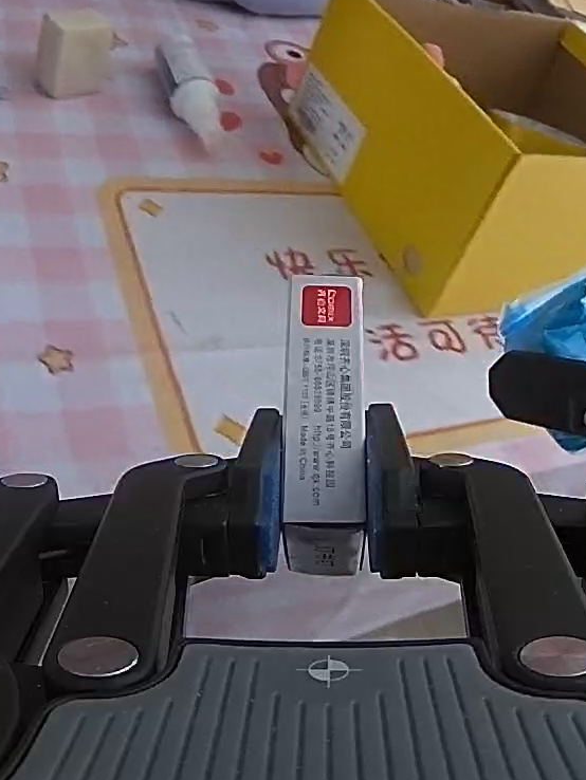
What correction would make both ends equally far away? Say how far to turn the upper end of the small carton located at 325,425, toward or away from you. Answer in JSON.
{"turn": "toward", "degrees": 39}
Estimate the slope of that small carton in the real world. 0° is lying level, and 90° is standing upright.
2°
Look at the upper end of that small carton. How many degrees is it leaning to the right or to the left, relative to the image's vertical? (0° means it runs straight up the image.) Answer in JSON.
{"direction": "right", "degrees": 3}
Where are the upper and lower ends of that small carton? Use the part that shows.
333,276 and 316,574
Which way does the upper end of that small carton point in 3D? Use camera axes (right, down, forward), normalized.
(0.07, -0.76, 0.64)
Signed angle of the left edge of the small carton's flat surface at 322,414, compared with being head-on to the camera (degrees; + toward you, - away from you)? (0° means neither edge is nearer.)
-2
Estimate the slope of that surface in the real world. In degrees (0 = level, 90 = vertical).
20°
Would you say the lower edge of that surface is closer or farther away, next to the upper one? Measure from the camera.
Closer
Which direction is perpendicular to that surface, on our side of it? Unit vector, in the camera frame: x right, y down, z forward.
(-0.05, -0.66, -0.75)
